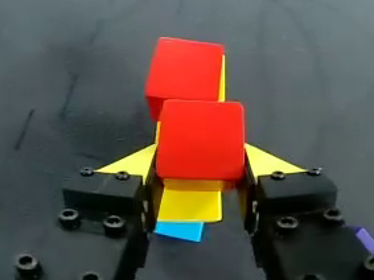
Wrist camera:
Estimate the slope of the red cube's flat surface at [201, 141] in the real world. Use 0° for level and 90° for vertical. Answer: 1°.
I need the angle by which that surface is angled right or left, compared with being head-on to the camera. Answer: Right by 3°.
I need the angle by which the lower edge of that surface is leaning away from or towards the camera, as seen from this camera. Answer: Towards the camera by 18°.
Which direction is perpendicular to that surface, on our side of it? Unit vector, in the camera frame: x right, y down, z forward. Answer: (0.00, -0.32, -0.95)
